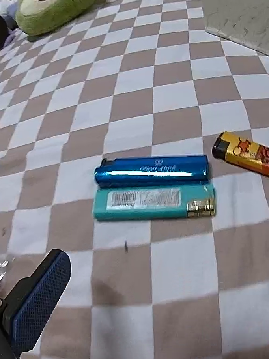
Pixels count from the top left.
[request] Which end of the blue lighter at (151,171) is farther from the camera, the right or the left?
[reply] left
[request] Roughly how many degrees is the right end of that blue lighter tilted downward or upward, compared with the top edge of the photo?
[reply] 3° up
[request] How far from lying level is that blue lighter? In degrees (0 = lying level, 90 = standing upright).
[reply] 1°
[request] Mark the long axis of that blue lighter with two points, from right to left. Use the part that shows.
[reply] (208,168) and (94,175)
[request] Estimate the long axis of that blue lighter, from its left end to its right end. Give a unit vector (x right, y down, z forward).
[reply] x=0.97, y=-0.05, z=-0.25
